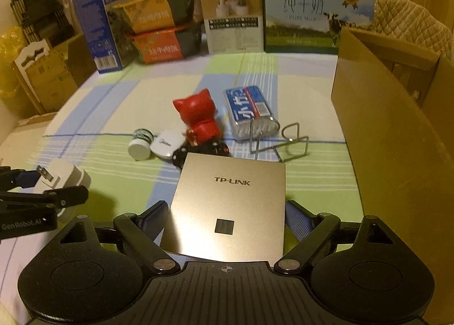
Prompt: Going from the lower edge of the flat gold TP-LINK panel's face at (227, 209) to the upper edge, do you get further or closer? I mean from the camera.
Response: Further

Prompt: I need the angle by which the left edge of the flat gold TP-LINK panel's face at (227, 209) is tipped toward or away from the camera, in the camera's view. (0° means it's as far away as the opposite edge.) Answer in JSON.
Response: {"direction": "away", "degrees": 2}

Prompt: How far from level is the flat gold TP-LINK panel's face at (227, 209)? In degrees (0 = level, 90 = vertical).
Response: 5°

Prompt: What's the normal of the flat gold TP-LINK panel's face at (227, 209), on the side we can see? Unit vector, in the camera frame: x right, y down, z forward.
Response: (-0.03, -0.55, -0.83)

